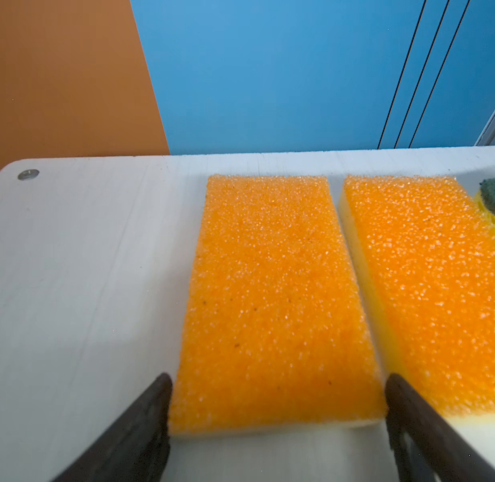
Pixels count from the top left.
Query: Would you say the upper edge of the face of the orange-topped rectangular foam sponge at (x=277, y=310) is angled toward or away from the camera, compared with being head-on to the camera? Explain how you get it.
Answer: Normal (right, down, forward): [-0.03, -0.68, -0.74]
Result: Away
